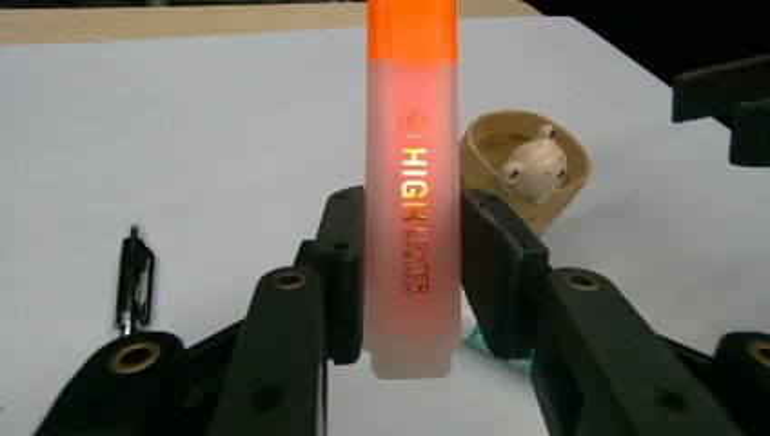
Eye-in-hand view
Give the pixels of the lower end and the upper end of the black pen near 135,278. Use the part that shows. 133,334 and 136,224
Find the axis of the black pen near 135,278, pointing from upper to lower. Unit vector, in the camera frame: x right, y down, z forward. x=0.31, y=0.79, z=-0.53
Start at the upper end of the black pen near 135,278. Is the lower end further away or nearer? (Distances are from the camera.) nearer
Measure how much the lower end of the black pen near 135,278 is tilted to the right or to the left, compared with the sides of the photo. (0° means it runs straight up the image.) left by 1 degree
